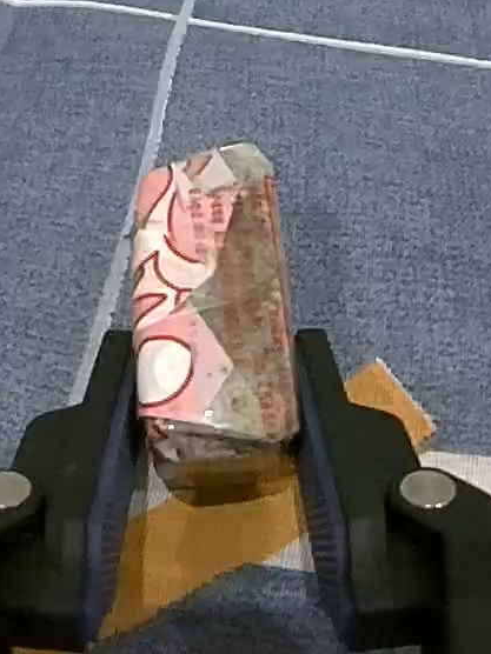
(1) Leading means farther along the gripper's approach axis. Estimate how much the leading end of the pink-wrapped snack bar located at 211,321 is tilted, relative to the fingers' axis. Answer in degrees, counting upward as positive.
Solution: 41
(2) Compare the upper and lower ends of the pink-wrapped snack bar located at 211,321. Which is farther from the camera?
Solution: upper
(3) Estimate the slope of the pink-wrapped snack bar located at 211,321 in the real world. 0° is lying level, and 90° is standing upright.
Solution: 6°
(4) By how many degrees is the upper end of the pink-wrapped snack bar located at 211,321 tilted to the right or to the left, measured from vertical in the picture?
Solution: 3° left
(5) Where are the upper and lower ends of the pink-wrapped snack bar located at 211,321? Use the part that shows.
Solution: 202,143 and 221,497
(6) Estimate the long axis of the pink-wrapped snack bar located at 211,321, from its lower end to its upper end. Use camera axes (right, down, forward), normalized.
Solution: (-0.07, -0.93, 0.35)
